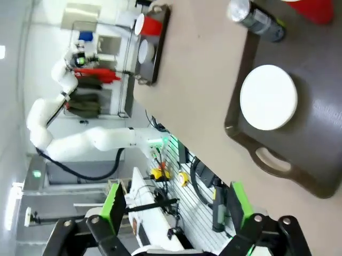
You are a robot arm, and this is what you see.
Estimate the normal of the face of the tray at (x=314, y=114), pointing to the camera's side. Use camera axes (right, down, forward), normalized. x=-0.89, y=-0.01, z=-0.46
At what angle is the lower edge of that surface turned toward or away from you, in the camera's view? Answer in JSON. {"direction": "toward", "degrees": 4}
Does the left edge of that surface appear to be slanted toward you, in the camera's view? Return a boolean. False
